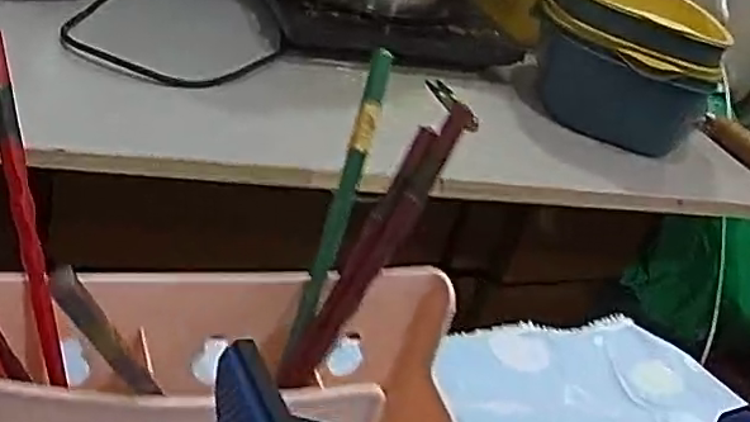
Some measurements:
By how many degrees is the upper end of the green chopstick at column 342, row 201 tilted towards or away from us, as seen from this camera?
3 degrees towards
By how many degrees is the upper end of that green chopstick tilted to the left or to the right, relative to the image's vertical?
17 degrees right
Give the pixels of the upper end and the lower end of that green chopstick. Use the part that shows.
column 385, row 49 and column 291, row 351
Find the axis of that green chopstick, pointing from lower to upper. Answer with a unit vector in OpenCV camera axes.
[0.30, -0.95, -0.04]
